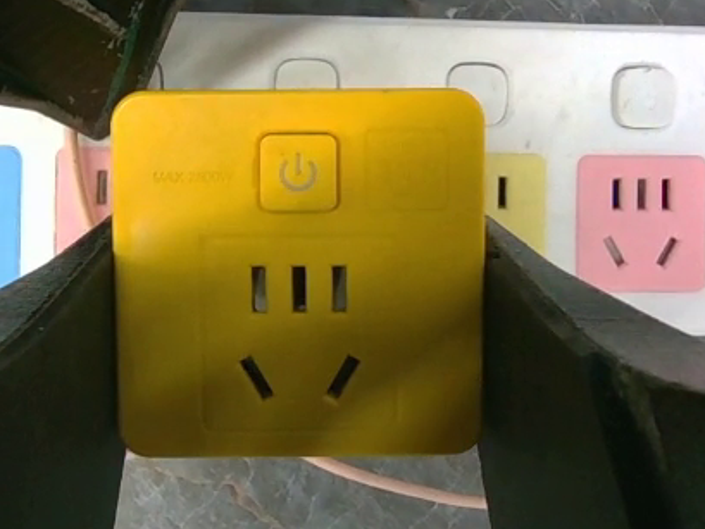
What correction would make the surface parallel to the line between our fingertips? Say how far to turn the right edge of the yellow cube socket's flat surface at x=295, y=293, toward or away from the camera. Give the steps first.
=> Normal (right, down, forward): (0.06, 0.17, -0.98)
Line between the fingertips: (1.00, 0.00, 0.05)
Result: 0°
